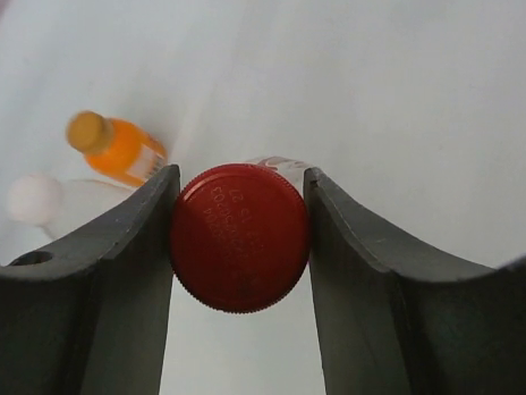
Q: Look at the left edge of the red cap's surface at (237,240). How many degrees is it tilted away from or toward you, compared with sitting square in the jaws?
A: 1 degree away from me
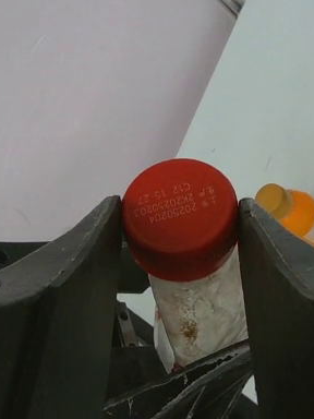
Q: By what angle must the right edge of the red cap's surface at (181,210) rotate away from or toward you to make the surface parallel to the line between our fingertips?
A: turn it 4 degrees away from me
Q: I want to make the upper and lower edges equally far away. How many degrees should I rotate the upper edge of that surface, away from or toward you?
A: turn it 26 degrees toward me
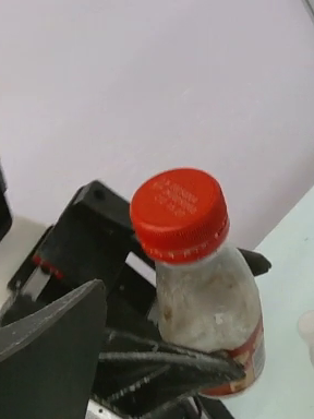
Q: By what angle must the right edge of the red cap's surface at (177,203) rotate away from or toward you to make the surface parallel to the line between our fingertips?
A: turn it 7 degrees away from me
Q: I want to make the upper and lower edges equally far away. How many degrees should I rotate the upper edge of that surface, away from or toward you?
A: turn it 44 degrees toward me
